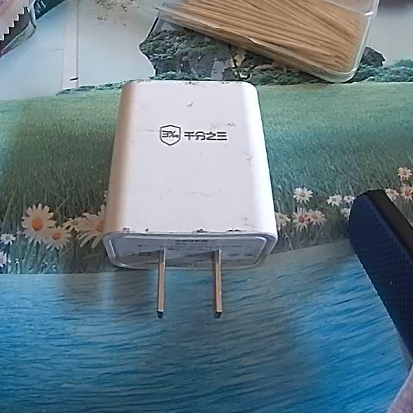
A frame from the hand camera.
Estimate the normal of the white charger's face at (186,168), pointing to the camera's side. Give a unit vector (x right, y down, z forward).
(0.06, -0.40, -0.91)
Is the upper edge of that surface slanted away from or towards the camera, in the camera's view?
Away.
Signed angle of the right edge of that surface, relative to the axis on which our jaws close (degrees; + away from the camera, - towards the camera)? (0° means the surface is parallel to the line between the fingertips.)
-2
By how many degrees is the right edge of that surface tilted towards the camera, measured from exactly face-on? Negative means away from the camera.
-2
